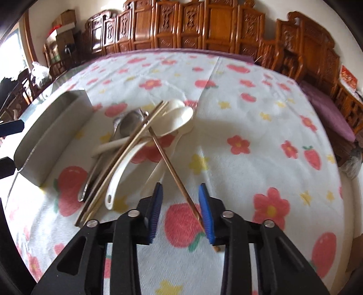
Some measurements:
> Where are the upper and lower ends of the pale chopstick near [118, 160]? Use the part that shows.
[165, 100] and [79, 225]
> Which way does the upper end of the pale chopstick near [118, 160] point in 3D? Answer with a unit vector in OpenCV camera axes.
x=0.48, y=-0.78, z=0.40
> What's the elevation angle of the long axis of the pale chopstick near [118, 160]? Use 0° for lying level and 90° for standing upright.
8°.
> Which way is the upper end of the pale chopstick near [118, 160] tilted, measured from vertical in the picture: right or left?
Right.
